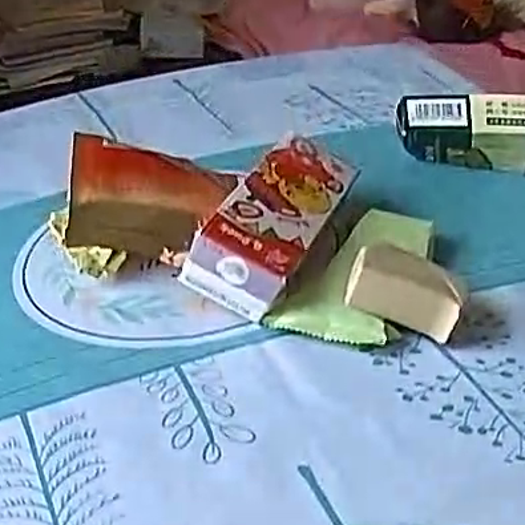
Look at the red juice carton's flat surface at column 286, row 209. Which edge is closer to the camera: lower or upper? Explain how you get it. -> Normal (right, down, forward): (0.35, -0.68, -0.64)
Result: lower
